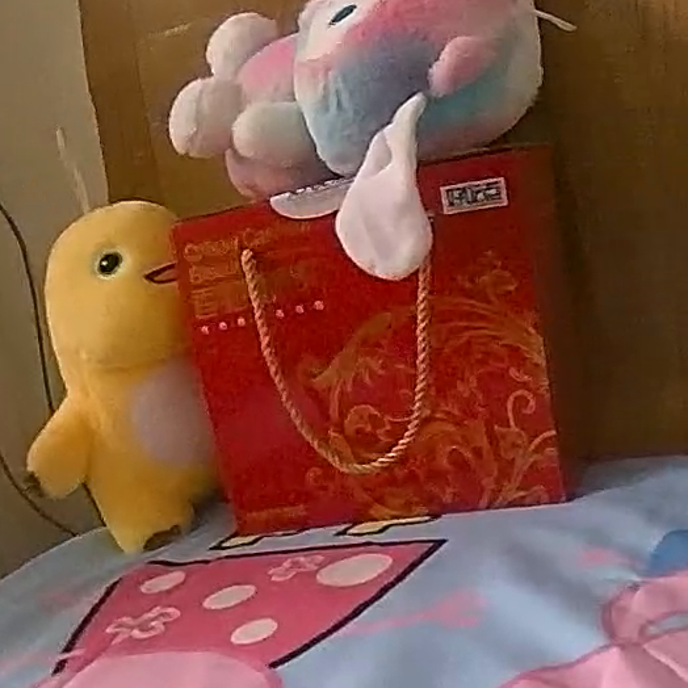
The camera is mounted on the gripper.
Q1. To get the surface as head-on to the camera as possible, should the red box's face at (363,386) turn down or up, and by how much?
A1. Turn it up by 14°

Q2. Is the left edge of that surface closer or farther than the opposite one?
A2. Farther

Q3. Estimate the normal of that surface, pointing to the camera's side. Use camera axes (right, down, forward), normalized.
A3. x=-0.35, y=0.19, z=-0.92

